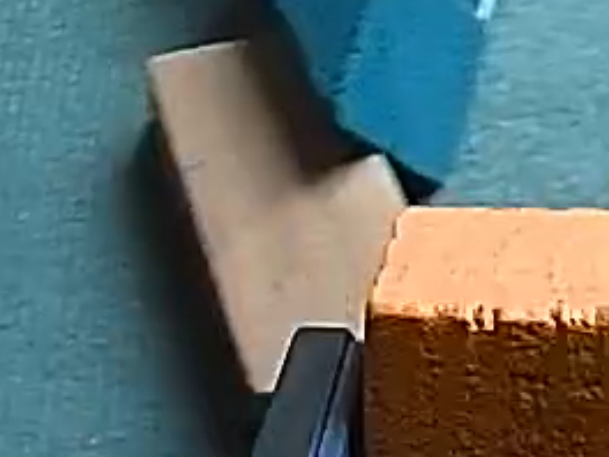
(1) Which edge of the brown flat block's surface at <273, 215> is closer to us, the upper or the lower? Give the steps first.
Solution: Normal (right, down, forward): (-0.01, -0.59, -0.81)
Result: Lower.
